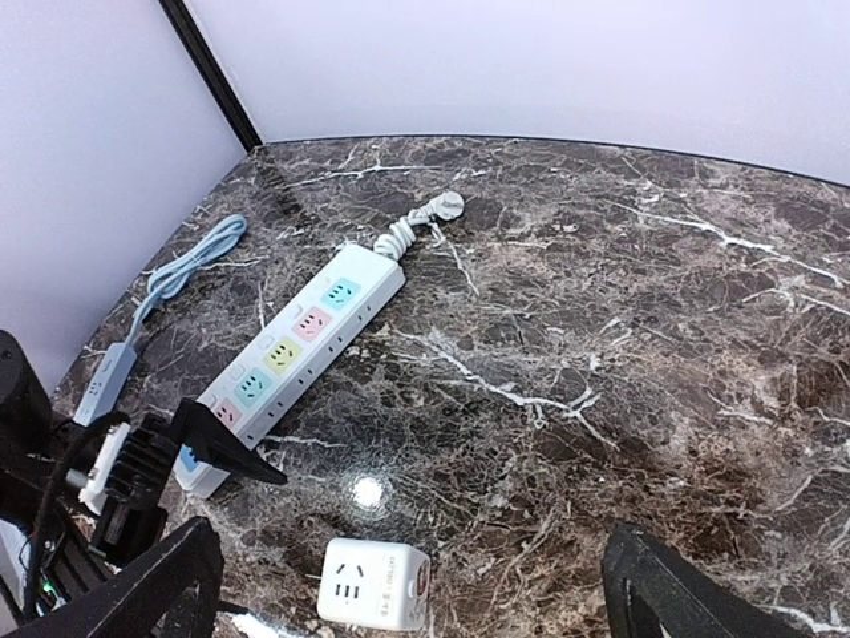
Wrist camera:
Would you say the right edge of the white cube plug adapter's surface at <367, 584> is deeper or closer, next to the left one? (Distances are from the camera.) closer
